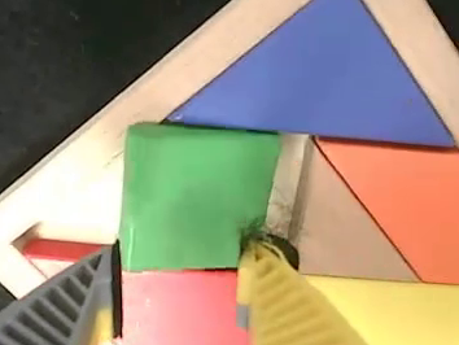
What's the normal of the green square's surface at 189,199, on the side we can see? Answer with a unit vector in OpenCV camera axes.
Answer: [0.36, 0.24, -0.90]
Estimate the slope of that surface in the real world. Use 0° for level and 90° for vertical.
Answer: 19°.
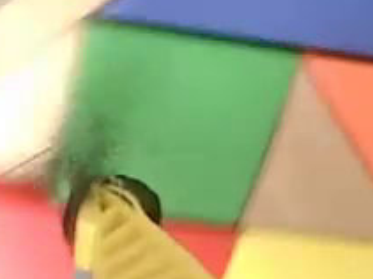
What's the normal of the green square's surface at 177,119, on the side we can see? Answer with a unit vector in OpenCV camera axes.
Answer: [0.22, 0.54, -0.81]
